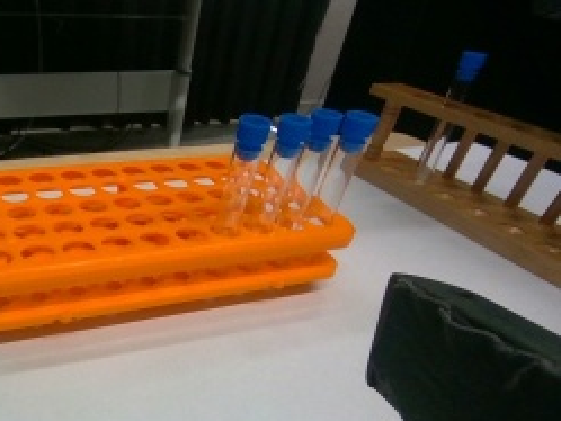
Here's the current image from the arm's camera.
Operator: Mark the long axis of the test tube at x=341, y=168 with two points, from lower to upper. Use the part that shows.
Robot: x=319, y=221 and x=363, y=111
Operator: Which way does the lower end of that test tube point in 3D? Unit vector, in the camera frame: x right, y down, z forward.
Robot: [-0.23, 0.80, 0.55]
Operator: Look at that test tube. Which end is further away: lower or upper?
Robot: lower
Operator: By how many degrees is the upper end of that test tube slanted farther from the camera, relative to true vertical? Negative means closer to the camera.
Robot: -9
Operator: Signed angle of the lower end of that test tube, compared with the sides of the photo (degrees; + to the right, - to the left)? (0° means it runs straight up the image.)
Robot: -22
